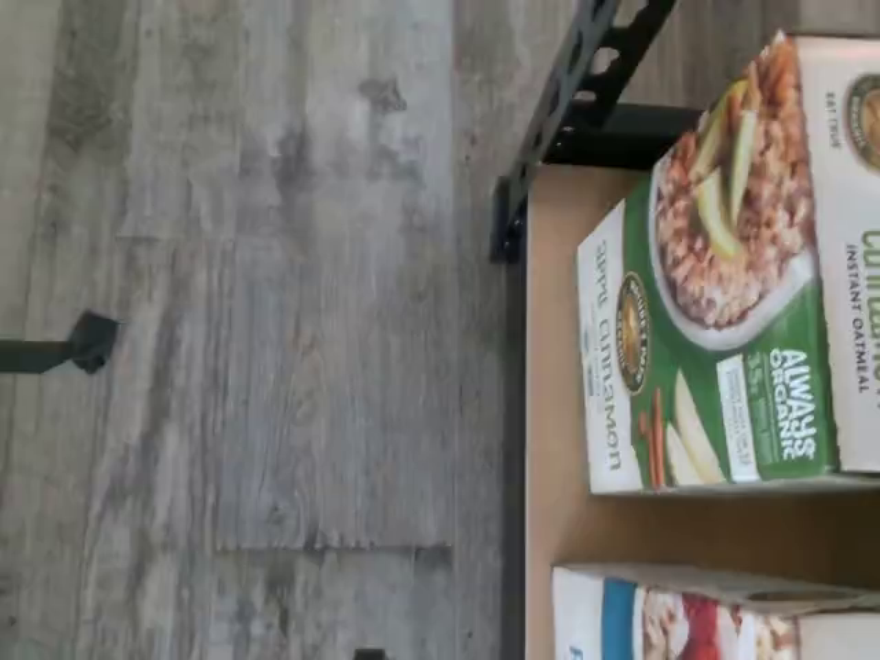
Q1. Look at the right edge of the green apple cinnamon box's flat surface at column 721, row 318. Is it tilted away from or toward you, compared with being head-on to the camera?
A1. Toward

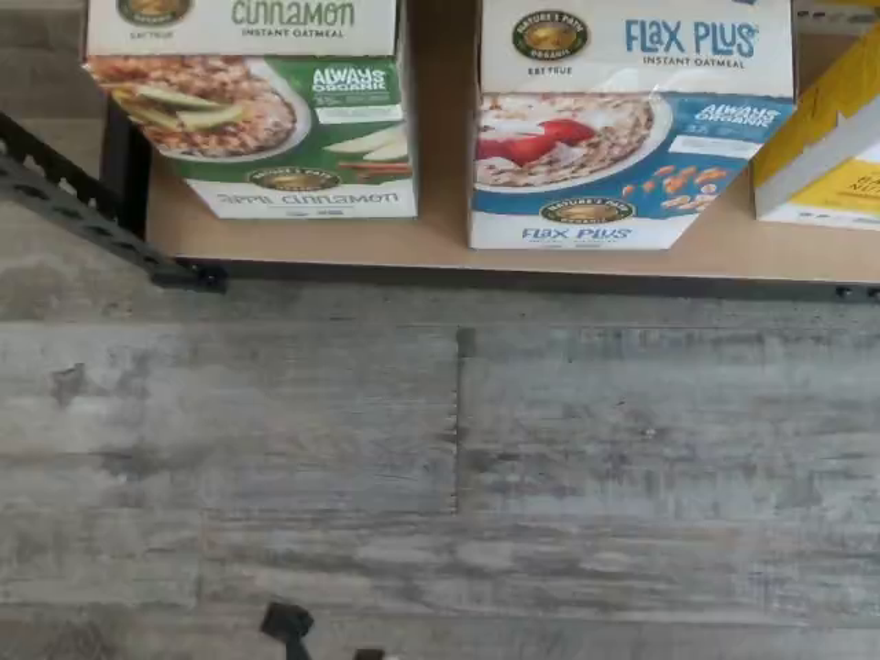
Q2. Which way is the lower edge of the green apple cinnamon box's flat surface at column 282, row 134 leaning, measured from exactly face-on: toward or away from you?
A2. Away

